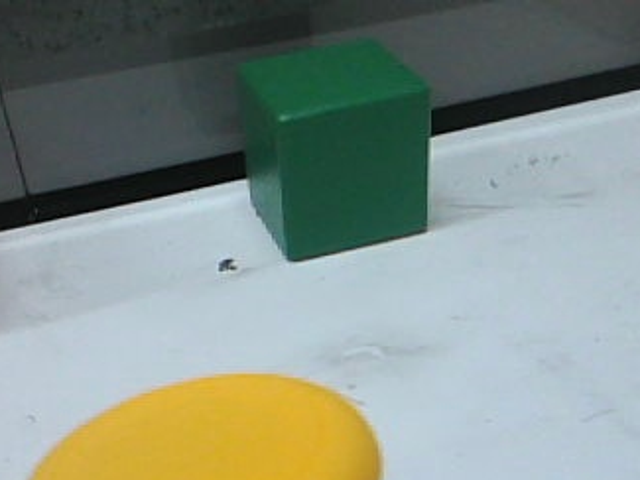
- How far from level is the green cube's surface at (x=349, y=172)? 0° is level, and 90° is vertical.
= 90 degrees
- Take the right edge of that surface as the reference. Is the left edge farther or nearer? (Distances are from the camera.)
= nearer
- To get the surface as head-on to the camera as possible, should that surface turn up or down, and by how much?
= turn it 24 degrees up
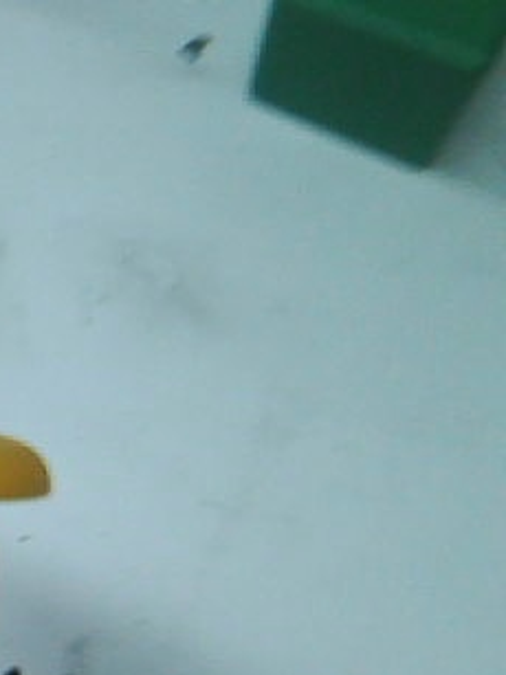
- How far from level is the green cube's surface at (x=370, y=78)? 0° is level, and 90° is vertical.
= 89 degrees
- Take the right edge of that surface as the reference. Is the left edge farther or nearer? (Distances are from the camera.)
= farther
